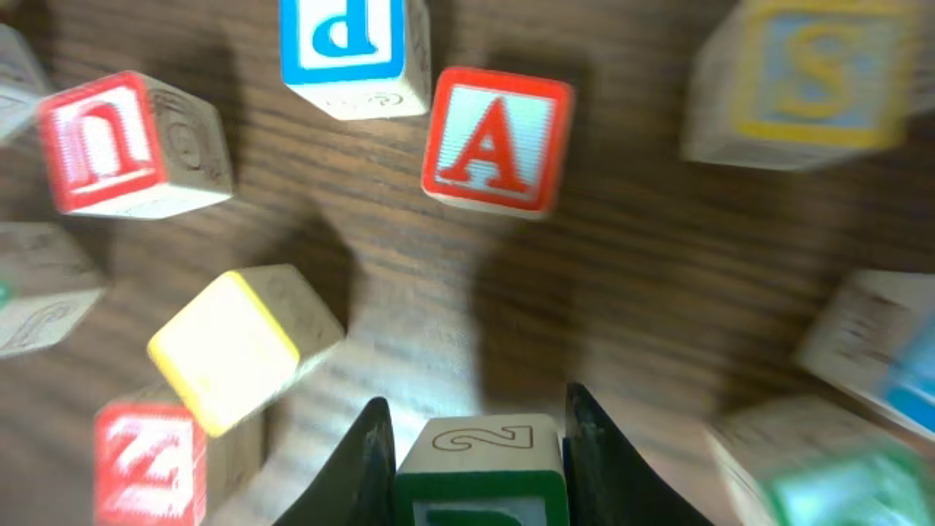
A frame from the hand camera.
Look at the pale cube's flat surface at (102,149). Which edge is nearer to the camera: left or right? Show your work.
Normal (right, down, forward): x=-0.12, y=0.03, z=-0.99
Result: Right
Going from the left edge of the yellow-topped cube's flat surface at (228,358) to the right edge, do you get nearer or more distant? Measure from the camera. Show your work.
Normal (right, down, forward): x=-0.12, y=0.04, z=-0.99
Result: Nearer
